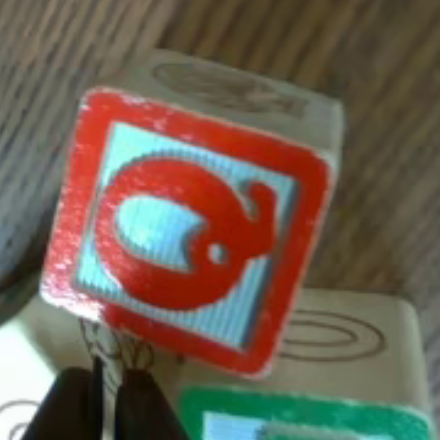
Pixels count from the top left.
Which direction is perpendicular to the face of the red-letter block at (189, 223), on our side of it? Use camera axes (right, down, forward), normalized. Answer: (-0.16, 0.32, -0.93)
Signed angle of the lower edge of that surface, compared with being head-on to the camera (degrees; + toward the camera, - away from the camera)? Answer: -19
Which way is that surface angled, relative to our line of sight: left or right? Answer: Left.
